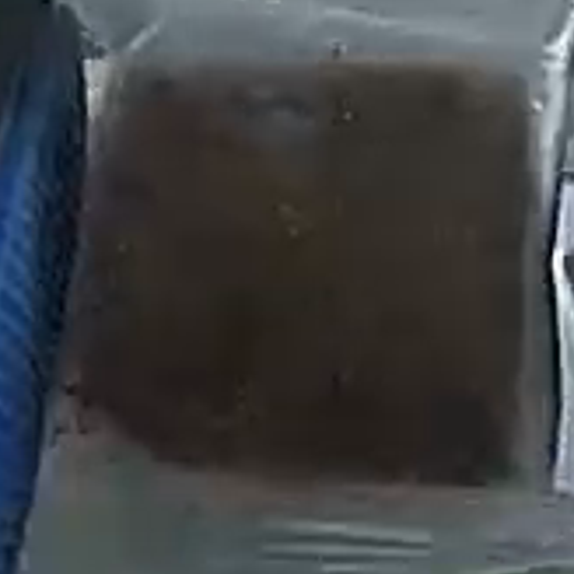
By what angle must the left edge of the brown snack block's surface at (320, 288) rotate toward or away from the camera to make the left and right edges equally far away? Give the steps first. Normal (right, down, forward): (-0.05, 0.01, -1.00)
Result: turn it toward the camera by 2°
